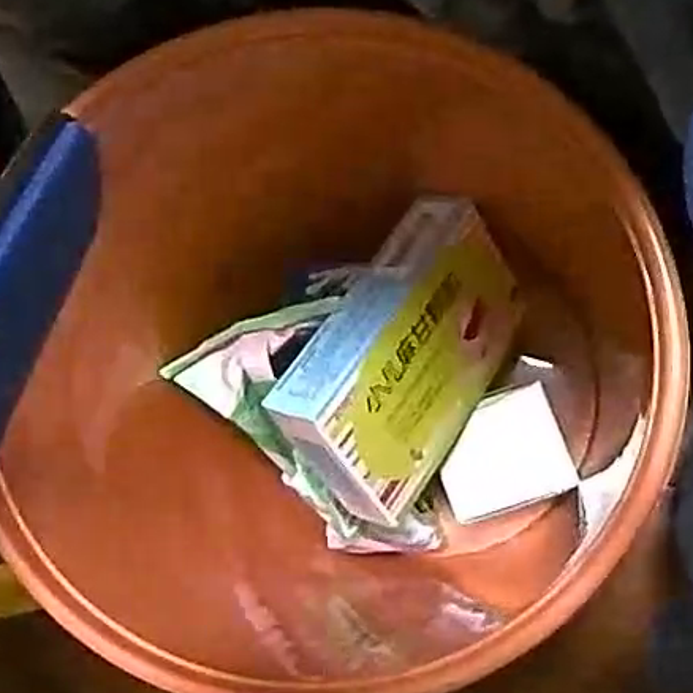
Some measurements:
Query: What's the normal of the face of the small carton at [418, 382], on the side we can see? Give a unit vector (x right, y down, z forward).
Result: (0.71, 0.17, -0.69)
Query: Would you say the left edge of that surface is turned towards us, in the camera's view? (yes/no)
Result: yes
